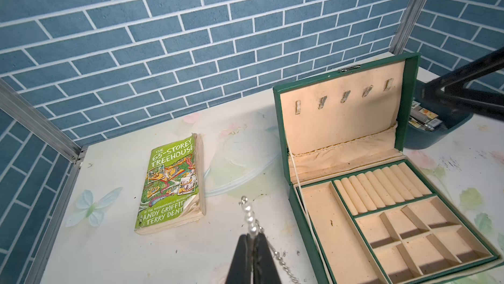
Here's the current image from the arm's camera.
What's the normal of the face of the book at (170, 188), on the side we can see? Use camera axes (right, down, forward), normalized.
x=-0.20, y=-0.64, z=-0.75

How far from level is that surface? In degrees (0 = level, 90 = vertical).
5°

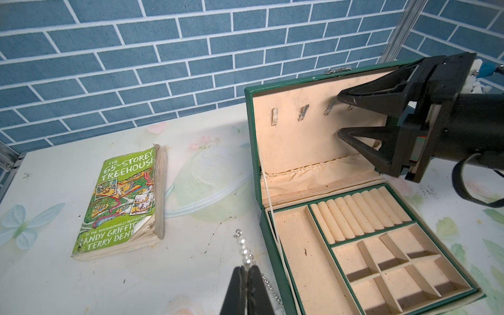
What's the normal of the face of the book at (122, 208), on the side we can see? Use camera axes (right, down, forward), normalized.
x=-0.08, y=-0.67, z=-0.74

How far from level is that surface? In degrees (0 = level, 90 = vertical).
5°

